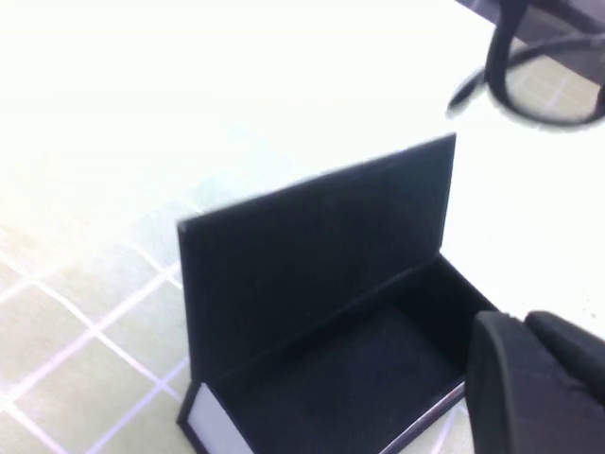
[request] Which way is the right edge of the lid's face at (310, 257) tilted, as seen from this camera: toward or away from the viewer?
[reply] away
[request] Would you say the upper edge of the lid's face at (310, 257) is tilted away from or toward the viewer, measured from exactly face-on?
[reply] toward
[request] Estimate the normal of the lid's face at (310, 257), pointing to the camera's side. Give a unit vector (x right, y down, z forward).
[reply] x=0.67, y=0.40, z=-0.62
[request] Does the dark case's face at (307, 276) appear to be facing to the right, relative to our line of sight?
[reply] yes
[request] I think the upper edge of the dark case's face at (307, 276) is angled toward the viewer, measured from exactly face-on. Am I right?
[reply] yes
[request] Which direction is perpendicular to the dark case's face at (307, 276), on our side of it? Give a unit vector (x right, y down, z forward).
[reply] x=0.67, y=0.41, z=-0.62
